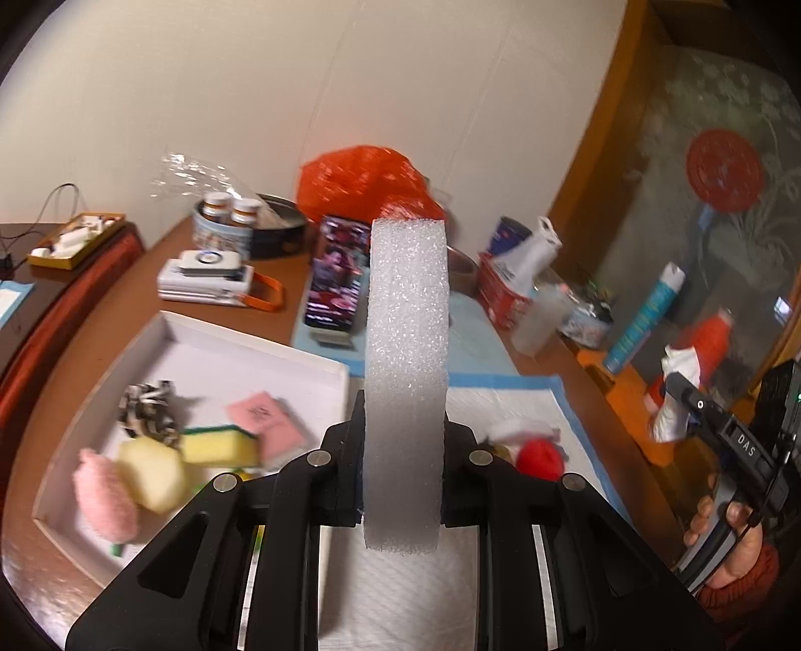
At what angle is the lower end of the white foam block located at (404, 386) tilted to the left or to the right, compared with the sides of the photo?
to the left by 1 deg
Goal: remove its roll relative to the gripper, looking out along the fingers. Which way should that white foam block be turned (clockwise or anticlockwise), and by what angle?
turn it anticlockwise by 1 deg
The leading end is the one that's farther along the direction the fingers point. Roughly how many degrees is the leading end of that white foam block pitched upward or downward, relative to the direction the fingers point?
upward by 66 deg
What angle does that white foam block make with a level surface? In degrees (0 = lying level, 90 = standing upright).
43 deg
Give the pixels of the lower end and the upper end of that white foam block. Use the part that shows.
(401, 552) and (405, 219)
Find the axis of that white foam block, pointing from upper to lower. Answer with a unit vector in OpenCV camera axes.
[-0.01, 0.99, -0.16]
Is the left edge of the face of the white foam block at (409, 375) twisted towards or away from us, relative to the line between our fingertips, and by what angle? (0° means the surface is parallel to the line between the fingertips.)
away from us by 2 deg
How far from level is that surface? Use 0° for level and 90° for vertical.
49 deg
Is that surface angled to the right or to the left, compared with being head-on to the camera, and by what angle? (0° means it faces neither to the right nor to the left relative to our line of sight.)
to the right by 2 deg
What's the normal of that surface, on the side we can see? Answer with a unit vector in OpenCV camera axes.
[0.00, -0.17, -0.99]
